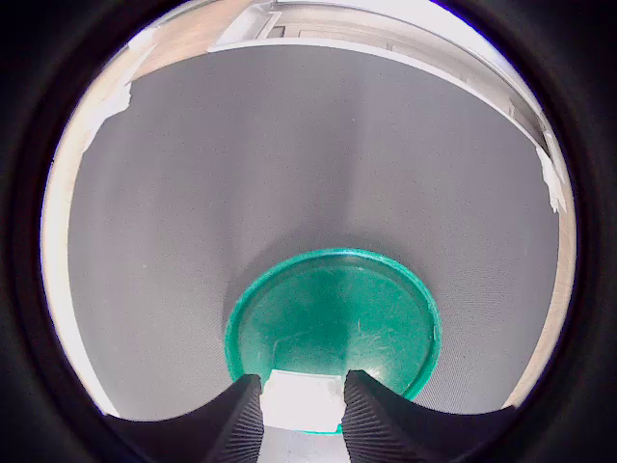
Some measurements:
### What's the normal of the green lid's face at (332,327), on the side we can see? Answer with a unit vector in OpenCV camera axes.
(-0.04, -0.01, -1.00)

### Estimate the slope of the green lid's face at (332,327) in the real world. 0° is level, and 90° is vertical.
1 degree.

